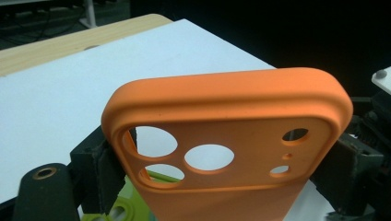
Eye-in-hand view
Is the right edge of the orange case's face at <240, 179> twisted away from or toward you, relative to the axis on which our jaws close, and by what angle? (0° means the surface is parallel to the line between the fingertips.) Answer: toward me by 1 degree
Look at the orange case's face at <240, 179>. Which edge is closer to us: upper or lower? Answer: the upper edge
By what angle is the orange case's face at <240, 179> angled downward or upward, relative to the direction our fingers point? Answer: downward by 24 degrees
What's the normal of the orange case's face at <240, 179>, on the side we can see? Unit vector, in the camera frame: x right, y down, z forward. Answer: [-0.01, 0.67, -0.74]
